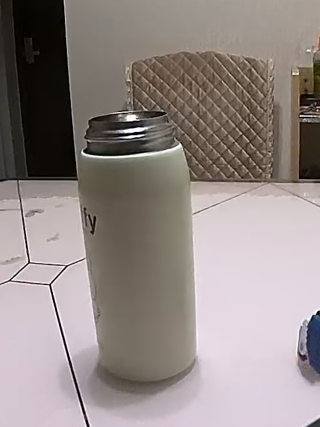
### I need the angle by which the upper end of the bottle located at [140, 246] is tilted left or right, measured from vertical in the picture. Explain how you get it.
Ends: upper [134, 111]; lower [146, 381]
Result: Left by 2 degrees.

